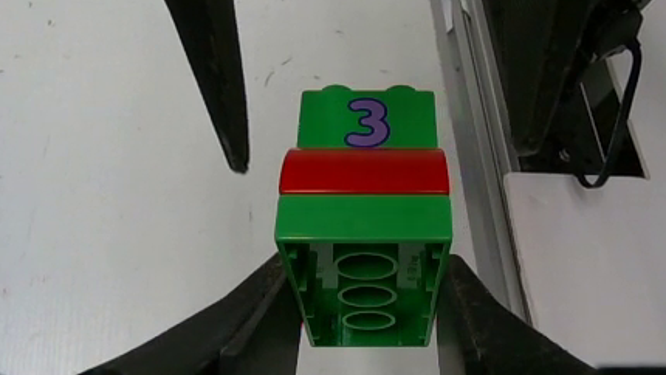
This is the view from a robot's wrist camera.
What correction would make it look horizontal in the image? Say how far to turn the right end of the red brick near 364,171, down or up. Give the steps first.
Ends: right 448,174; left 279,169
Result: Turn it 1° up

